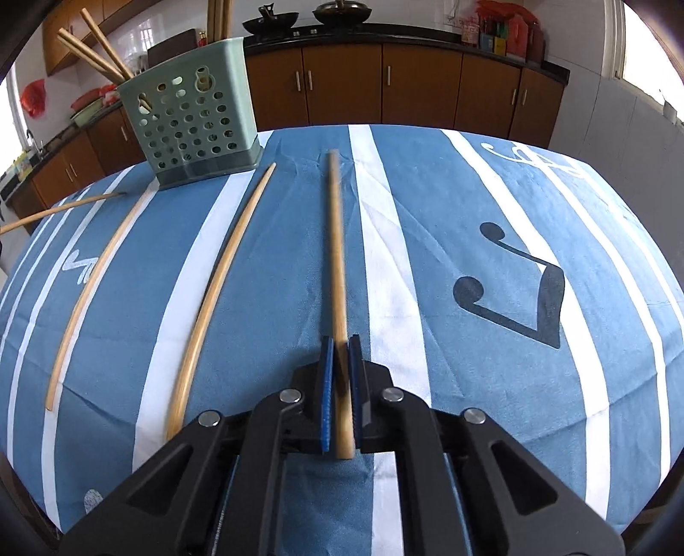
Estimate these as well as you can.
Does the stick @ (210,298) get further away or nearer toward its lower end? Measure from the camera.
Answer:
nearer
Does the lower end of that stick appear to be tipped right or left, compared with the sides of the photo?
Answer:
left
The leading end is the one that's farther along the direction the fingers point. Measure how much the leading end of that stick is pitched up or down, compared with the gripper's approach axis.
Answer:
up by 38 degrees
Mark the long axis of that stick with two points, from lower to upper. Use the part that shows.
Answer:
(171,441) and (274,163)
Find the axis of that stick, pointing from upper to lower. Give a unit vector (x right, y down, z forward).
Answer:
[-0.07, 0.79, -0.60]
